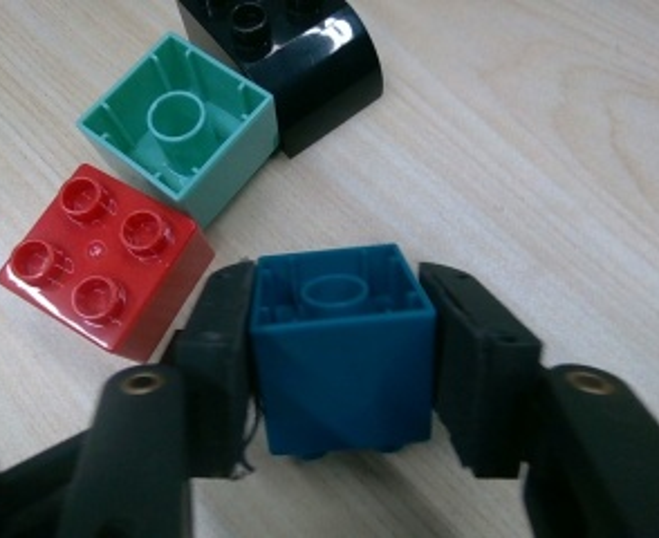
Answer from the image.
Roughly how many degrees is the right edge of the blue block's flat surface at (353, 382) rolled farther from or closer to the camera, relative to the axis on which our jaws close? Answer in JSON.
{"direction": "farther", "degrees": 2}
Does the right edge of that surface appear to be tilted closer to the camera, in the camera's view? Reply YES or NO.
NO
